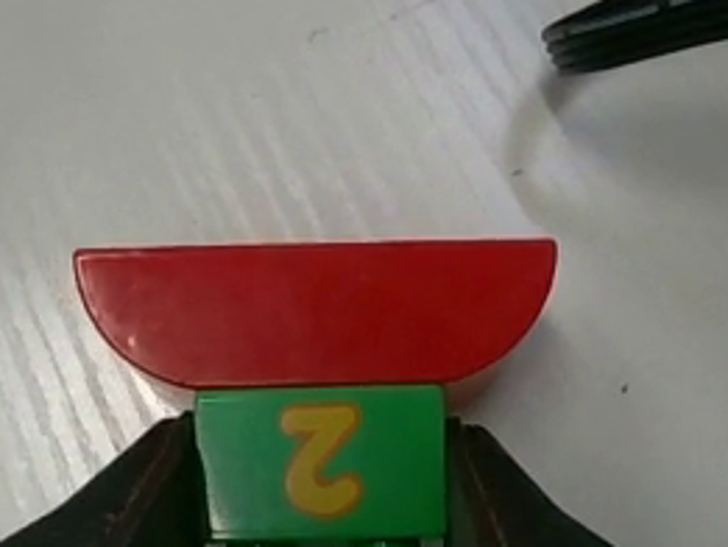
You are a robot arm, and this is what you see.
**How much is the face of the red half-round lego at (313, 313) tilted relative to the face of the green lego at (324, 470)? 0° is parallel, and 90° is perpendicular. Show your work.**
Normal (right, down, forward): (0.02, -0.15, -0.99)
Other normal: (0.01, -0.21, -0.98)
Result: 3 degrees

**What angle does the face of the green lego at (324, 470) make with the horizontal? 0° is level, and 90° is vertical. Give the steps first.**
Normal (right, down, forward): (0.01, -0.21, -0.98)
Up: (0.03, -0.29, -0.96)
Result: 5 degrees

